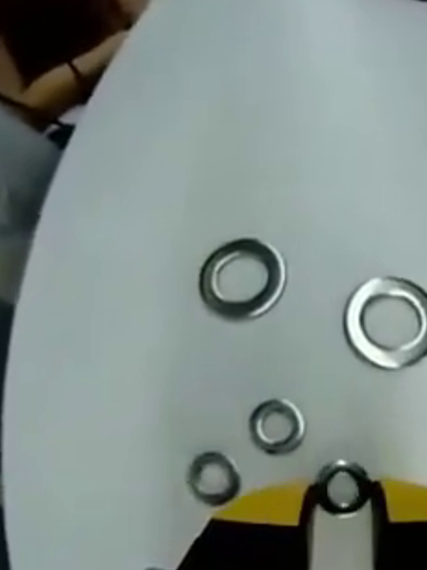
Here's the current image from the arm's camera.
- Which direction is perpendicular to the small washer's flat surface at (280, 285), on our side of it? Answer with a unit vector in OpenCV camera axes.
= (-0.29, -0.46, -0.84)
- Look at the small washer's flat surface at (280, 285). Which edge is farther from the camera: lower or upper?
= upper
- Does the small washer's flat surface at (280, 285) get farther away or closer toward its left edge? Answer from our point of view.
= farther away
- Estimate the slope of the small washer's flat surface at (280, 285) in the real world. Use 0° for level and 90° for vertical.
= 1°
